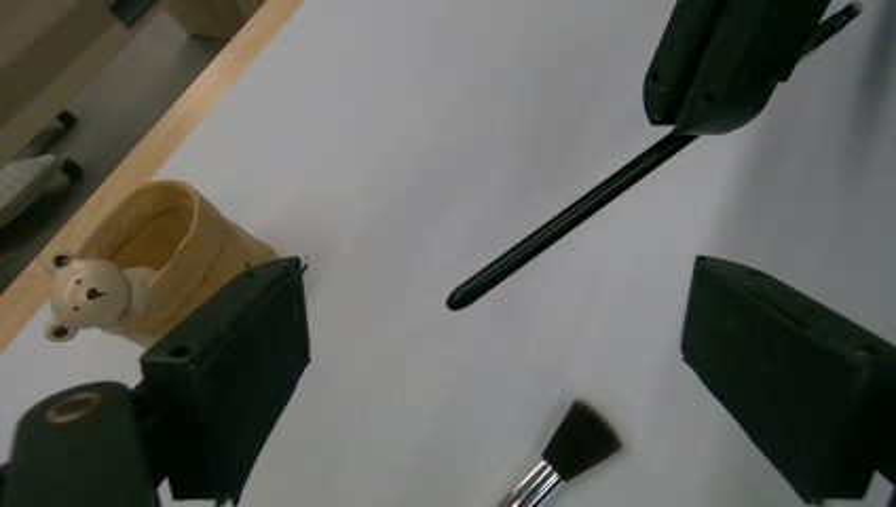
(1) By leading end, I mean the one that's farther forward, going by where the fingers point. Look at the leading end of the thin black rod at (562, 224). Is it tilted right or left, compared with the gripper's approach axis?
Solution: right
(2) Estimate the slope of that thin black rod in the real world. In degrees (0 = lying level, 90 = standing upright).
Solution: 2 degrees
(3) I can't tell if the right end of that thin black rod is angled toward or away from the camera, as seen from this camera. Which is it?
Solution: away from the camera
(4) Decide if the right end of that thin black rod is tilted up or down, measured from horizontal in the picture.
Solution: up
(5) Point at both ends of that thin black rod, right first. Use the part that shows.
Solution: (691, 130) and (449, 307)
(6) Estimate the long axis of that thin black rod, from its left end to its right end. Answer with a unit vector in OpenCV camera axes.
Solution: x=0.81, y=-0.58, z=0.10
